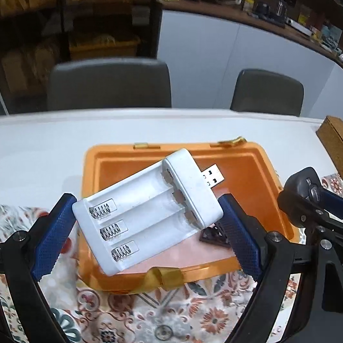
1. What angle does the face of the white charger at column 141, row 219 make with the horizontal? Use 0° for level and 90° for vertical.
20°
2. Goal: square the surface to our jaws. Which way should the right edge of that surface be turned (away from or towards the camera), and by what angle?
turn it 2° away from the camera
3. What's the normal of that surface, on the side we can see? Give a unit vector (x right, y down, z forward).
(0.10, -0.26, -0.96)
